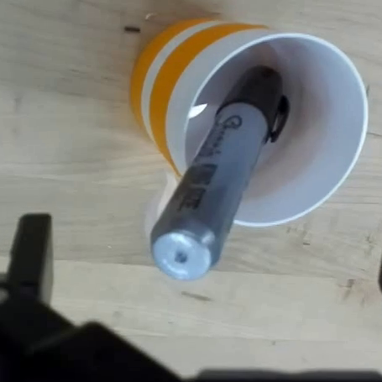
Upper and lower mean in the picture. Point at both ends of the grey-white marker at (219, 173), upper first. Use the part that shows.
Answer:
(274, 69) and (165, 273)
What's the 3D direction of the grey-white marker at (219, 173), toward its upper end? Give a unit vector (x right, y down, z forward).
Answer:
[0.29, -0.50, 0.81]
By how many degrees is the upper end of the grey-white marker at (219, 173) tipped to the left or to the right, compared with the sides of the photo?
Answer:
28° right.
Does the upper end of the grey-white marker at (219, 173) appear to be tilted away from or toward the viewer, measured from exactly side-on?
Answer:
Away.
